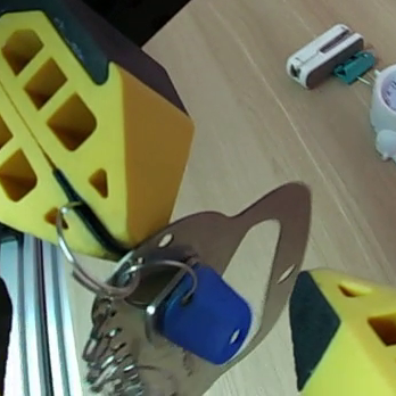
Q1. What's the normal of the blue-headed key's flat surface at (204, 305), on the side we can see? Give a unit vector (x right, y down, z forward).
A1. (0.64, 0.28, -0.72)

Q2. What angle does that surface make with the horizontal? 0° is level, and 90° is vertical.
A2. 71°.

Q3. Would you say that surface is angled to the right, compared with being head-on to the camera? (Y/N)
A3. Y

